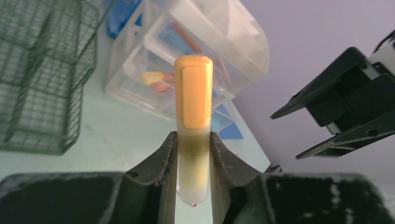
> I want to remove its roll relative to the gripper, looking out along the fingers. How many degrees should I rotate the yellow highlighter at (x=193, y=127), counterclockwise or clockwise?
Turn it counterclockwise by 1 degree.
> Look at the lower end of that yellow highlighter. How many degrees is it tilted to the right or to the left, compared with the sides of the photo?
0 degrees.
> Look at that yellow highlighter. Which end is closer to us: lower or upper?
The upper end.
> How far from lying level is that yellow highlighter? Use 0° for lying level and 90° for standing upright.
44 degrees.
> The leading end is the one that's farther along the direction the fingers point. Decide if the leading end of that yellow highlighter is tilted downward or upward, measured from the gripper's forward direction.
Upward.
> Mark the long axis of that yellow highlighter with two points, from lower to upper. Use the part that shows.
(x=194, y=203) and (x=193, y=55)
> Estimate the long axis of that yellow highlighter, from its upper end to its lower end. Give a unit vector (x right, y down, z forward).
x=0.00, y=0.90, z=0.43
